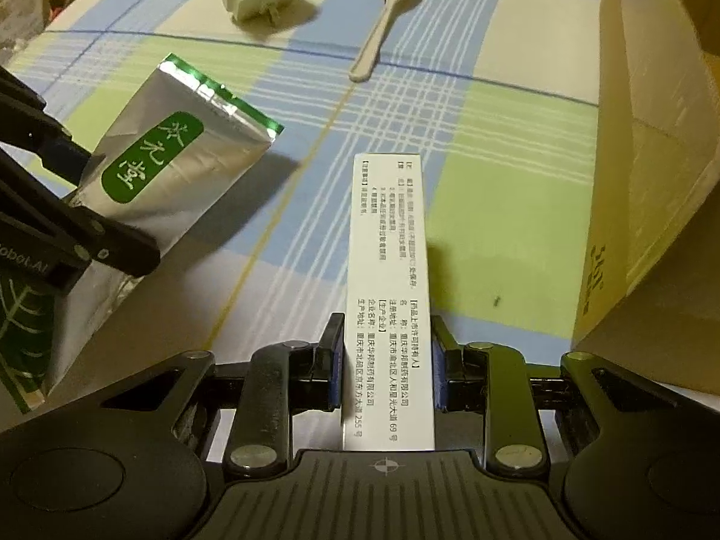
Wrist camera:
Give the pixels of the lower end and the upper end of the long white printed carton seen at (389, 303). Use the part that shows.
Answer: (387, 451) and (390, 153)
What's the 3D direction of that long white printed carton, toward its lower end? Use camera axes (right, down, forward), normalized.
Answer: x=-0.04, y=0.87, z=-0.49
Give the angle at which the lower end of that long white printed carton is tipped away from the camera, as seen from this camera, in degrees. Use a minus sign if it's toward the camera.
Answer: -28
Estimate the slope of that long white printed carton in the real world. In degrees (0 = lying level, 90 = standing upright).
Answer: 1°
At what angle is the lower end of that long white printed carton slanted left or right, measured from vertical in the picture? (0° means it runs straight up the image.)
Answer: left by 1°
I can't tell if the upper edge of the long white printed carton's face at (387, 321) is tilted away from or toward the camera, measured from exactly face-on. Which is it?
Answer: away
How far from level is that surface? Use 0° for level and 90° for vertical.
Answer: 1°
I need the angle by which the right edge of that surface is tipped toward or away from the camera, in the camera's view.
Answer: toward by 2°
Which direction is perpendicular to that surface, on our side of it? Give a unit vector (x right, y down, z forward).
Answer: x=-0.08, y=-0.49, z=-0.87
